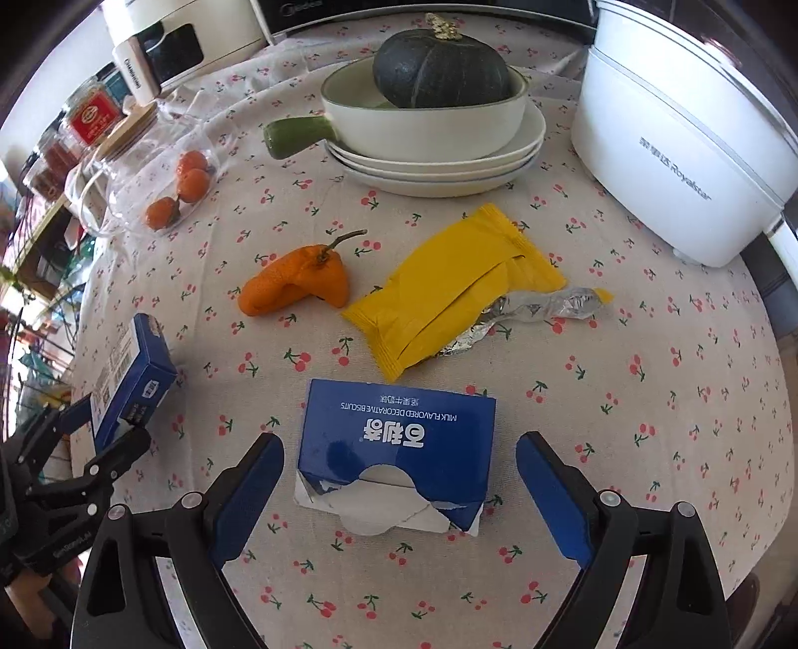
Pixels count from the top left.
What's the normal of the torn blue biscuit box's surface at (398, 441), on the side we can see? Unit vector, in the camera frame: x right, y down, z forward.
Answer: [-0.15, -0.38, -0.91]
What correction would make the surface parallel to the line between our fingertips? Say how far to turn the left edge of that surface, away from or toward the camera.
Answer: turn it toward the camera by 9°
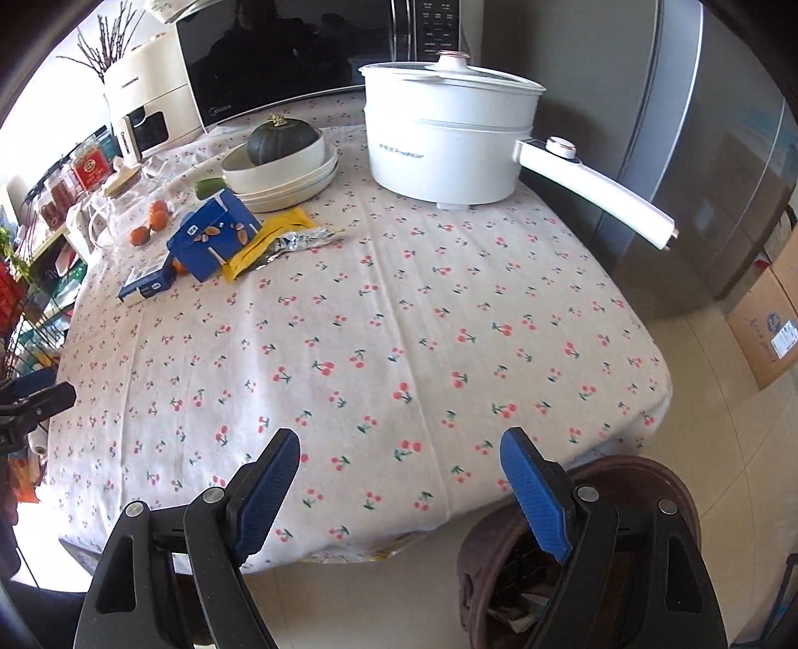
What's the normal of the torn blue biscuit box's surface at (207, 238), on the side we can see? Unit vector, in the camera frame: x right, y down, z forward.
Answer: [0.24, 0.64, -0.73]
